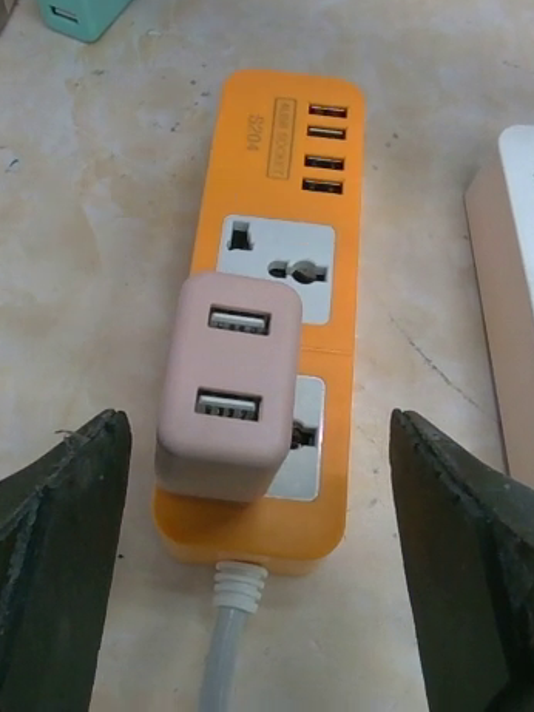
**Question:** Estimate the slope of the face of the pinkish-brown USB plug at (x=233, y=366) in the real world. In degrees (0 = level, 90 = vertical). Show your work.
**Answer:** Normal (right, down, forward): (0.08, -0.35, -0.93)
Up: (0.07, -0.40, -0.92)
Result: 3 degrees

